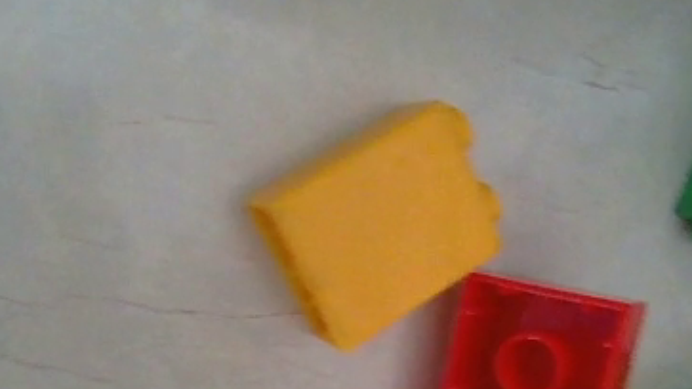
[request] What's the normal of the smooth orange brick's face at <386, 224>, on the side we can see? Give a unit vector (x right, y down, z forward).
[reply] x=0.40, y=0.05, z=-0.92
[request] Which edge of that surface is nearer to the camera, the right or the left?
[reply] The left edge
